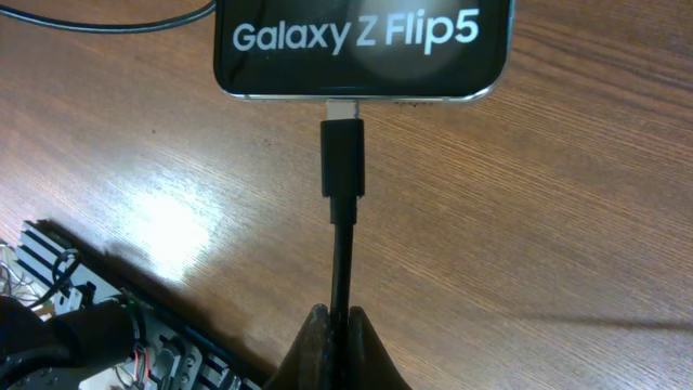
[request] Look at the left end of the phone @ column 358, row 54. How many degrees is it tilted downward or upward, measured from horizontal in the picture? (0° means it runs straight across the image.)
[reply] 0°
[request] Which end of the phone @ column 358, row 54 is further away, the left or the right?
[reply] left
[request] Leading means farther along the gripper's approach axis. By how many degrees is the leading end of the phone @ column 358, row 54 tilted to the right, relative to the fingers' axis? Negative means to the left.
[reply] -75
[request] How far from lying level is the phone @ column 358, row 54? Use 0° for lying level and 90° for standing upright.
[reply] 4°
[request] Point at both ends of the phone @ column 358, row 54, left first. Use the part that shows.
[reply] column 213, row 56 and column 508, row 53
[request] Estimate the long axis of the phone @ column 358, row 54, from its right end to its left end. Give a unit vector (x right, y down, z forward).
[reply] [-0.96, -0.09, 0.25]
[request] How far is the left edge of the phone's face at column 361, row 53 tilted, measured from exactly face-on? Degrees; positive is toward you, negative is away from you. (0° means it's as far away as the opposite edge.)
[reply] -13
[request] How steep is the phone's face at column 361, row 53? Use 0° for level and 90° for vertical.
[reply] 6°
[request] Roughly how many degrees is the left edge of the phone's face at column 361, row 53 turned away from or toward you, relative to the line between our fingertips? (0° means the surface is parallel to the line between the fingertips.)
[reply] 15° away
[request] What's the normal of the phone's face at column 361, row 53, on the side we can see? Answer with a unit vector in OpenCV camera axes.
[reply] [-0.26, 0.09, -0.96]
